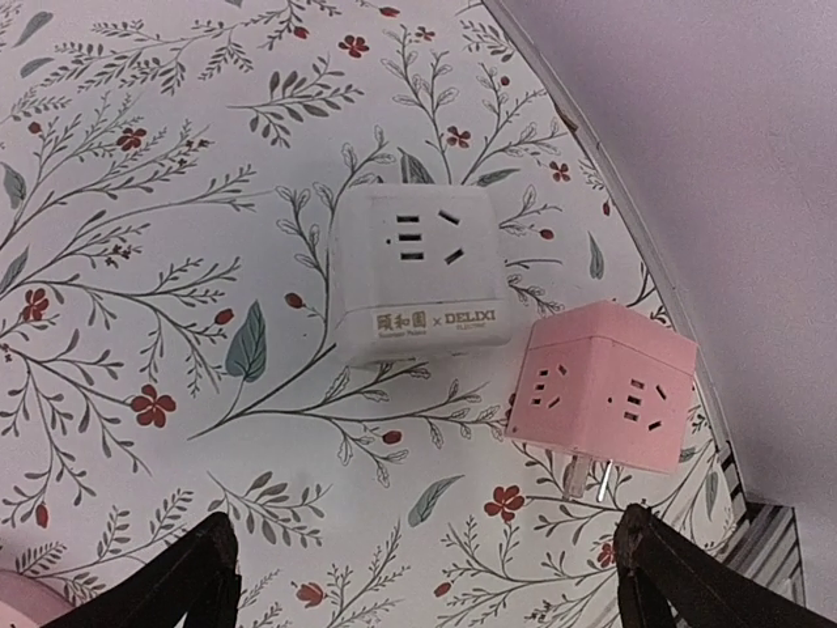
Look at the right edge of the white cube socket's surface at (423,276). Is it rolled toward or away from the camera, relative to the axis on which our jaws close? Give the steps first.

Normal (right, down, forward): (0.26, -0.17, -0.95)
Line between the fingertips: (1.00, -0.02, -0.01)
Result: Away from the camera.

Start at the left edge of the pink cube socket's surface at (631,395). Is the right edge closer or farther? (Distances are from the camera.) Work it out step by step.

Normal (right, down, forward): (0.27, -0.17, -0.95)
Result: Farther.

